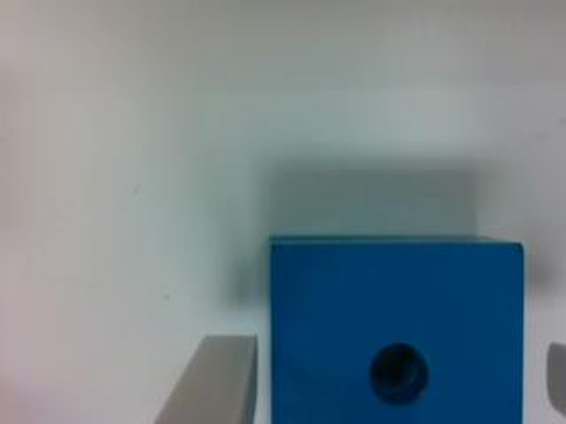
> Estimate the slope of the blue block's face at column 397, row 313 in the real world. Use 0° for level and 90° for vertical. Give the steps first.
Normal (right, down, forward): (0.05, 0.00, -1.00)
Up: (0.05, -0.01, -1.00)
Result: 1°
